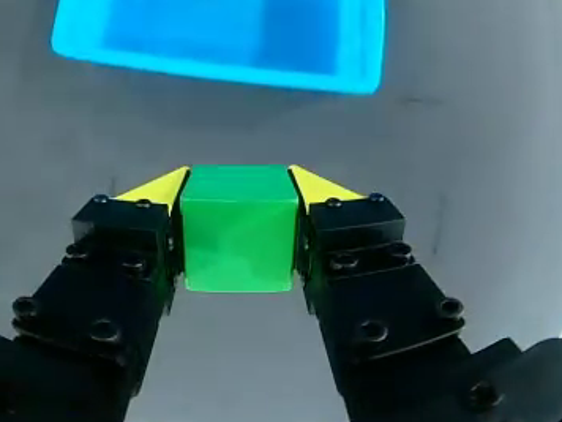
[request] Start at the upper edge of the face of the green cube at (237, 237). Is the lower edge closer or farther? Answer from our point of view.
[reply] farther
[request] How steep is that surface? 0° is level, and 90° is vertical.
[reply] 9 degrees
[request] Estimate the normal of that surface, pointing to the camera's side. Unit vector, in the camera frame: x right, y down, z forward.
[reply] (0.14, 0.41, -0.90)
